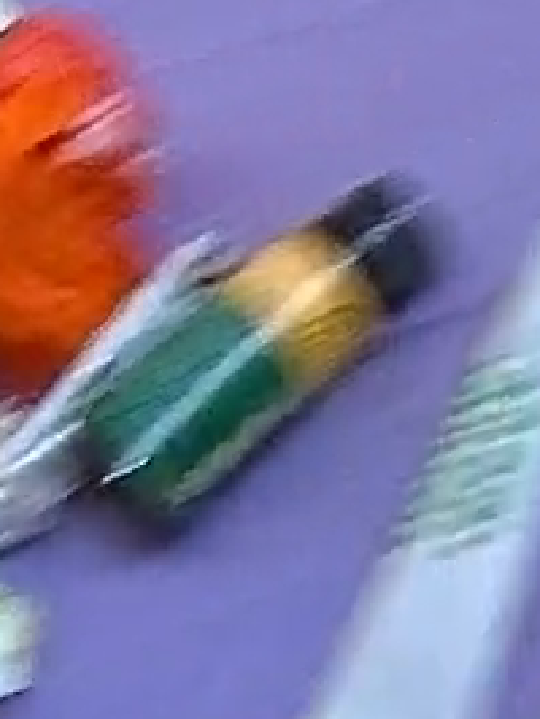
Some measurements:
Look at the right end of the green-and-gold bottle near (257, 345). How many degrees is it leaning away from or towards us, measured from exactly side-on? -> Away from us by 14 degrees.
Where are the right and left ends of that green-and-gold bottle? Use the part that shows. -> (422, 207) and (98, 485)
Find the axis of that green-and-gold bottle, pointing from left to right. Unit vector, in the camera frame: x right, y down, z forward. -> x=0.75, y=-0.61, z=0.24
